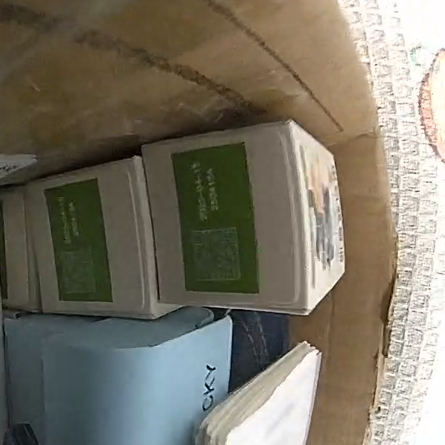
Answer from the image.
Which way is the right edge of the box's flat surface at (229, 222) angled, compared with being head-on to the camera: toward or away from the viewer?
toward
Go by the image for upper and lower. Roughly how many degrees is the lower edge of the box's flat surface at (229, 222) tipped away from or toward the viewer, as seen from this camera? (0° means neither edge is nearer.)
3 degrees away
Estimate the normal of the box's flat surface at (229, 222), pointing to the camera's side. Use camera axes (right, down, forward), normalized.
(-0.31, 0.04, -0.95)
